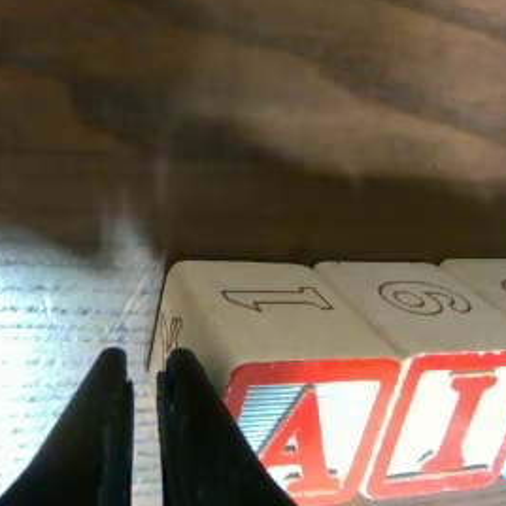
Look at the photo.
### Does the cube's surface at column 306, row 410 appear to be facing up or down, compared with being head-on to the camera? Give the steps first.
Normal (right, down, forward): (0.38, 0.44, -0.81)
Result: Down

